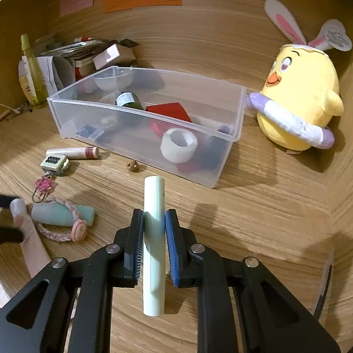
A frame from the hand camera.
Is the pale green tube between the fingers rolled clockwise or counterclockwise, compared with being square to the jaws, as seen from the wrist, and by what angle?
0°

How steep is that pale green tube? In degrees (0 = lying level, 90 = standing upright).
23°

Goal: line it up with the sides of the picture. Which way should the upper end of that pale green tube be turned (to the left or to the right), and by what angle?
0°

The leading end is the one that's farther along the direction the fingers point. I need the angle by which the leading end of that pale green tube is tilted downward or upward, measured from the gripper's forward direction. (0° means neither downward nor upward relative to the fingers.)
55° upward

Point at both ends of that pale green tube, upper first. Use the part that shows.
(153, 176) and (154, 316)

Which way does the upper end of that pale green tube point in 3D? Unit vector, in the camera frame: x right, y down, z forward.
(-0.05, -0.95, 0.32)

